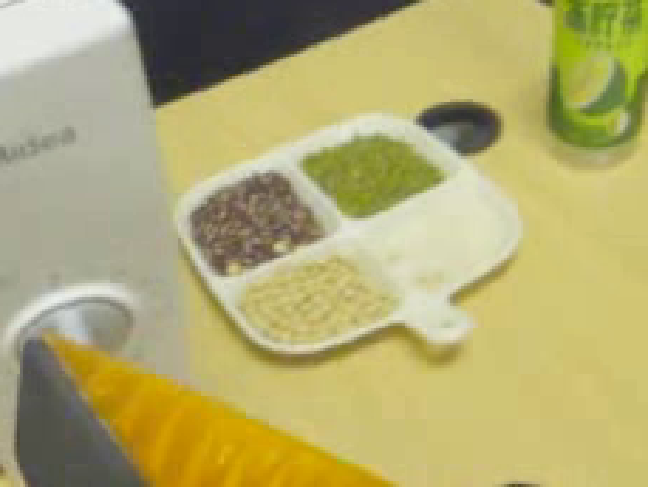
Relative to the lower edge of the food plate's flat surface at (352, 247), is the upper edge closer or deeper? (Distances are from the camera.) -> Deeper.
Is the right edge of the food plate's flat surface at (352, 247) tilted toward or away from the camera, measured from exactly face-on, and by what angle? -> 2° toward.
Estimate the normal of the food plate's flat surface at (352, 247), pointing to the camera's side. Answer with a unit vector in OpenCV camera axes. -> [-0.05, -0.71, -0.71]
